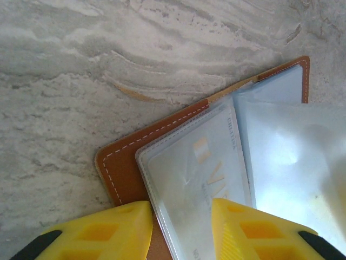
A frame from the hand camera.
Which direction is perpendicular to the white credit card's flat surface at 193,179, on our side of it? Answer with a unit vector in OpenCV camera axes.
(0.61, 0.09, -0.79)
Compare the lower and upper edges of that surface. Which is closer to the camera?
Upper
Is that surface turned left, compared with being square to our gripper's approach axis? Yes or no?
No
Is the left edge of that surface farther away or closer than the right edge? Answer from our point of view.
Closer
